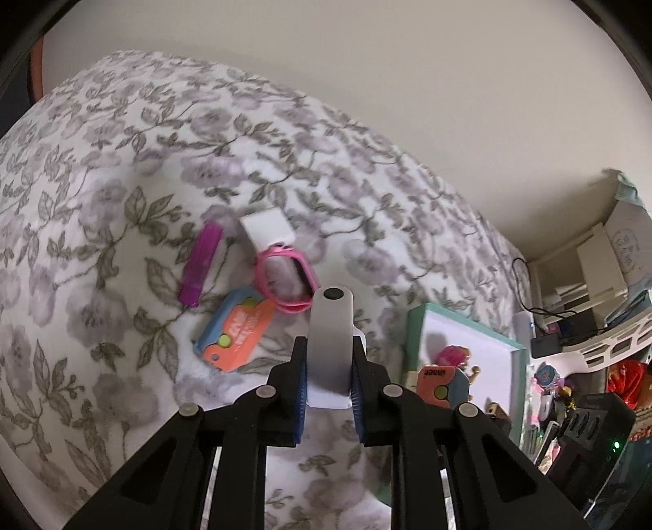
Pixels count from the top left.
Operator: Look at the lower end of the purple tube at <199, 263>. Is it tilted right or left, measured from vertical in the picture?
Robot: left
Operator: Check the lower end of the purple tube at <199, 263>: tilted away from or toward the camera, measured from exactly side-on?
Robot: toward the camera
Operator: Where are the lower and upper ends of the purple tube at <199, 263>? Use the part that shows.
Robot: <185, 305> and <215, 223>
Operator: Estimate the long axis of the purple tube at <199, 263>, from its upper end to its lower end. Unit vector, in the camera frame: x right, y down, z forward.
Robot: x=-0.11, y=0.86, z=-0.50
